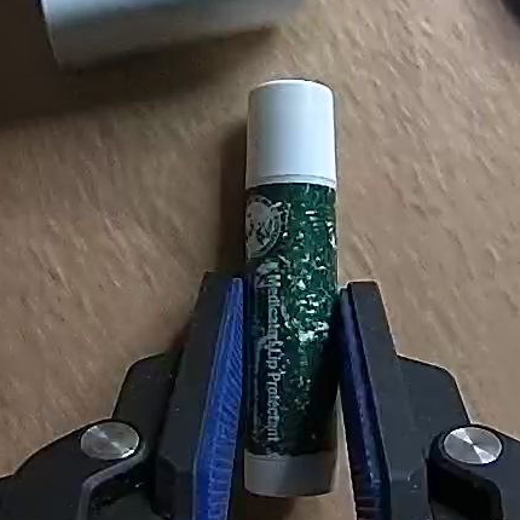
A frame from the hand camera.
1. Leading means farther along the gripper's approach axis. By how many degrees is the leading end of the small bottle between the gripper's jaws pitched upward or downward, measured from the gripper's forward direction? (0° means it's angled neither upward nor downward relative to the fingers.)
Up by 51°.
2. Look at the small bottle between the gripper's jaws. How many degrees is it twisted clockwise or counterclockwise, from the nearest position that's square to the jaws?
0°.
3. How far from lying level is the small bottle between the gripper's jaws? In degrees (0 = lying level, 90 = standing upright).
5°.
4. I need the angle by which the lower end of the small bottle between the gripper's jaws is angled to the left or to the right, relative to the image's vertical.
0°.
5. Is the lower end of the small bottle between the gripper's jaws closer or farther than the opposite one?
Closer.
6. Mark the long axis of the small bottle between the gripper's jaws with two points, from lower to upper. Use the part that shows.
(291, 496) and (290, 80)
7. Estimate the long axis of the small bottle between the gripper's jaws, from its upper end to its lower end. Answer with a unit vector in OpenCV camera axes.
x=-0.01, y=0.98, z=-0.20
